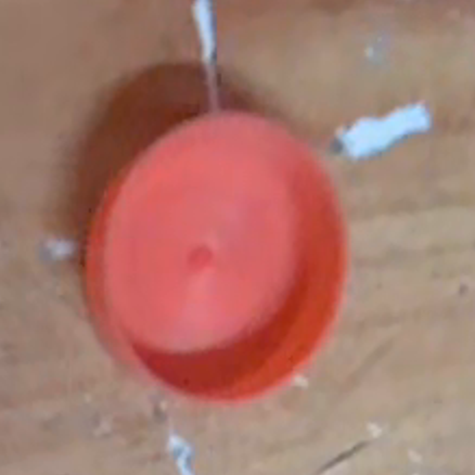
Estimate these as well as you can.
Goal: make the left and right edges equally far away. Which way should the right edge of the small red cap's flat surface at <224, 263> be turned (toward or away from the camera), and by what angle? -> Turn it toward the camera by 20 degrees
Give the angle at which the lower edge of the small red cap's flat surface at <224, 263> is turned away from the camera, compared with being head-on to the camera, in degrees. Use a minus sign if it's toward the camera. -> 7
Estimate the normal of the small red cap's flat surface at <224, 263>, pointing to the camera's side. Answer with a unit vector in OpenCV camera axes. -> [0.35, 0.10, -0.93]
